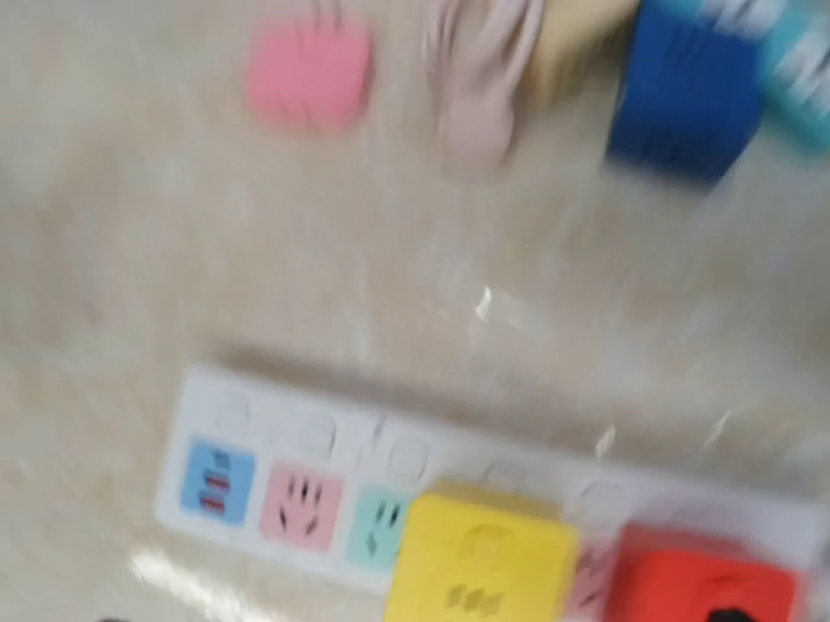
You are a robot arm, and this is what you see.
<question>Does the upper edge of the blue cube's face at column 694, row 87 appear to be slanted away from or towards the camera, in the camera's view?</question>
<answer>Away.</answer>
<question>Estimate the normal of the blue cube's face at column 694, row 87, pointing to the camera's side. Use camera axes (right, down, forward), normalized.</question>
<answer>[-0.13, -0.16, -0.98]</answer>
